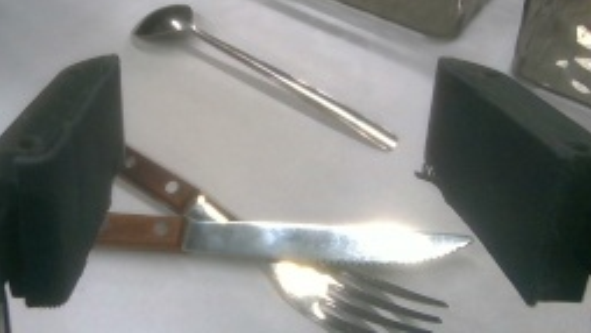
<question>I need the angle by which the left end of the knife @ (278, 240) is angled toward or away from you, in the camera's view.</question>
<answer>3 degrees away from me</answer>
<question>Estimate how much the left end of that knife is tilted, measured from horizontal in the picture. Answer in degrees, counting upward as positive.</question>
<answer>3</answer>
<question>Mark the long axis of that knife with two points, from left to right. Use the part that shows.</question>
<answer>(99, 229) and (469, 250)</answer>
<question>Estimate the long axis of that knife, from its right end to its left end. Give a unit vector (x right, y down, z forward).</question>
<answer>(-1.00, -0.02, 0.01)</answer>
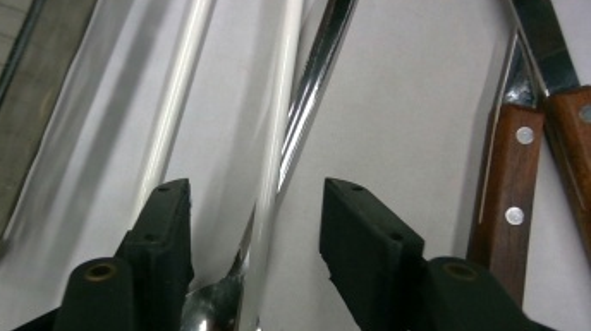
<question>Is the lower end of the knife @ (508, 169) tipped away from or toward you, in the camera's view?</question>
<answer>Toward me</answer>
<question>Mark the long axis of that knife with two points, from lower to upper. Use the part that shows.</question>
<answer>(496, 299) and (522, 32)</answer>
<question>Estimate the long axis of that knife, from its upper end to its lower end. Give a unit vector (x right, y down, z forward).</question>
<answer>(-0.16, 0.96, -0.21)</answer>
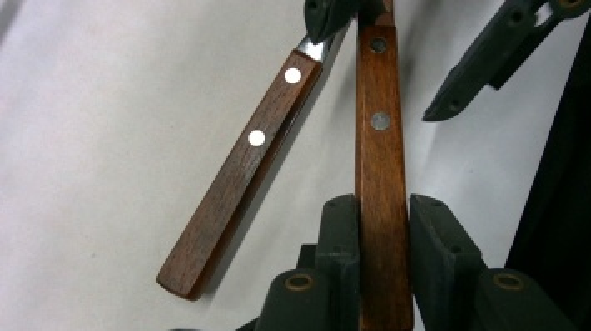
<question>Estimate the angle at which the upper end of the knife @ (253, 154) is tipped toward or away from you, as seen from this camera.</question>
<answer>5 degrees away from me</answer>
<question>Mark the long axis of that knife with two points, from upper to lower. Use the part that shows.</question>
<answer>(331, 20) and (173, 293)</answer>
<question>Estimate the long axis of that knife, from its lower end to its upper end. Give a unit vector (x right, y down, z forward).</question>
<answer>(0.49, -0.87, 0.11)</answer>
